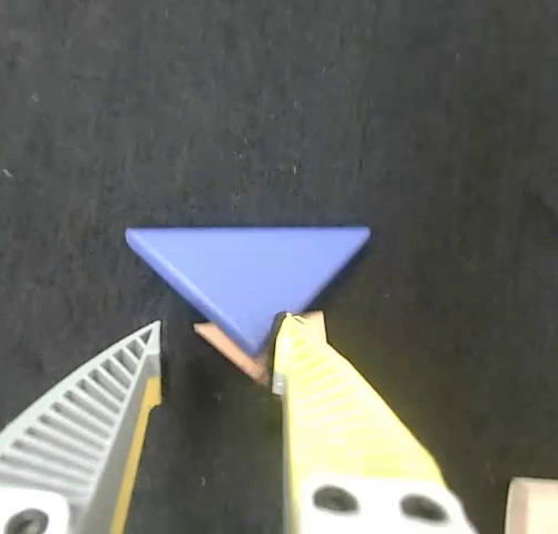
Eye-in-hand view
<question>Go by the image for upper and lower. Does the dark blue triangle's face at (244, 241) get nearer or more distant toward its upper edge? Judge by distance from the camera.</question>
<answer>More distant</answer>
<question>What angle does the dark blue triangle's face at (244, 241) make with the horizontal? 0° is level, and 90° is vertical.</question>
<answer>28°</answer>
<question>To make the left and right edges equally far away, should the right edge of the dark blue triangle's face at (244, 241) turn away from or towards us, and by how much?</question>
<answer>Turn it towards us by 7°</answer>
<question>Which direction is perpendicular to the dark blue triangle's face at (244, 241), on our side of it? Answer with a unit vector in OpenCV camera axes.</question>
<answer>x=0.17, y=-0.50, z=-0.85</answer>
